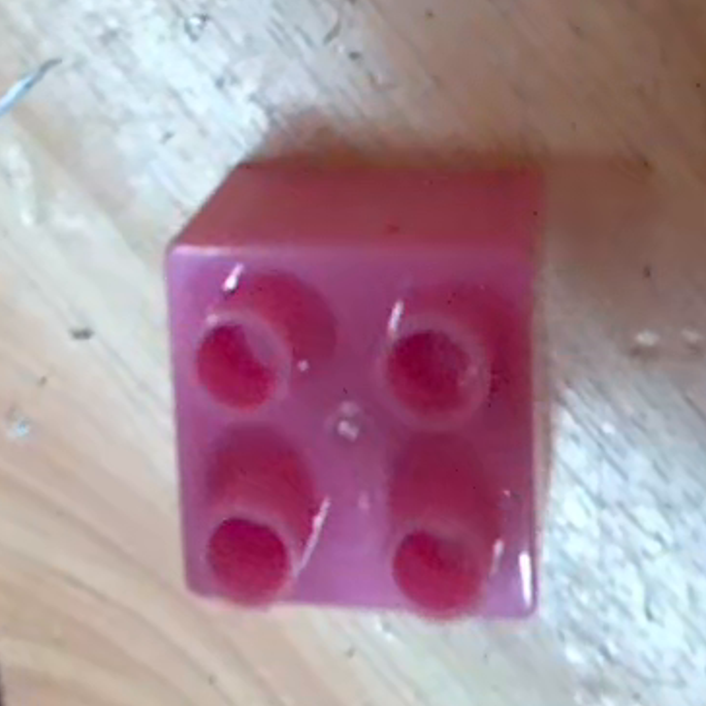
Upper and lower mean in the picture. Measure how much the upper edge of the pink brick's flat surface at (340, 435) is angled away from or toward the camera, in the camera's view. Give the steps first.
Normal (right, down, forward): [-0.22, 0.41, -0.89]
Result: Toward by 28°.
